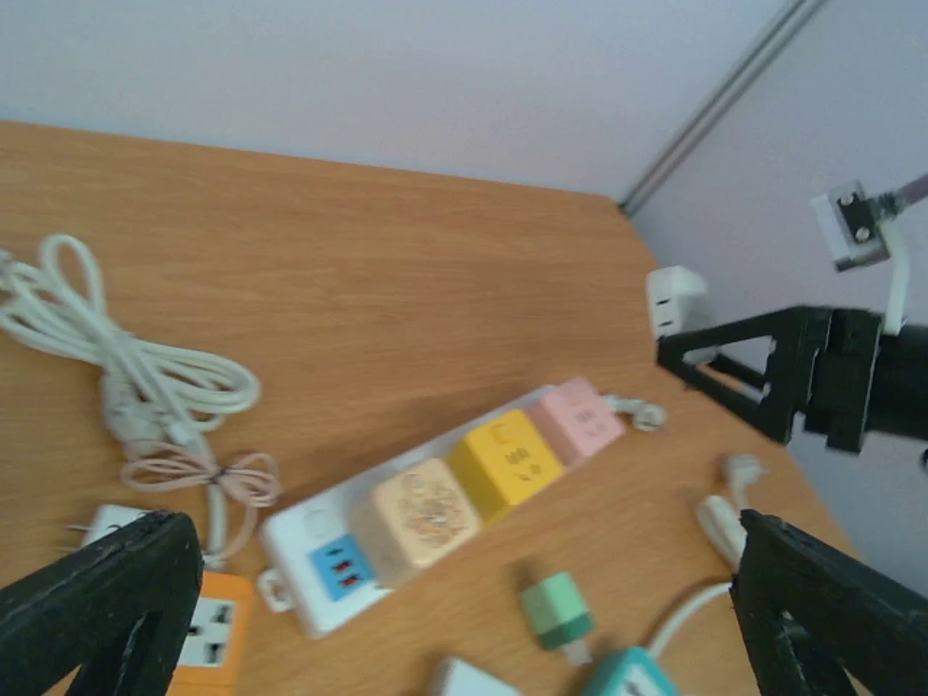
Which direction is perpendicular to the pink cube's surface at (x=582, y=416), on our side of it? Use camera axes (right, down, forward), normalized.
[0.44, -0.57, -0.69]
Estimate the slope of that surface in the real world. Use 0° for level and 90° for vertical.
0 degrees
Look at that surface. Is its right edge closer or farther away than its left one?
farther away
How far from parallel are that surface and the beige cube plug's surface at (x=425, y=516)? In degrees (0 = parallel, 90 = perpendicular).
3 degrees
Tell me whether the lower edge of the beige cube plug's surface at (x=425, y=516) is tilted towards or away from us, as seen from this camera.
towards
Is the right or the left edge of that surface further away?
the right edge
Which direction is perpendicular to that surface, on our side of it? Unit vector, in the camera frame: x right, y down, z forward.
[0.43, -0.55, -0.72]
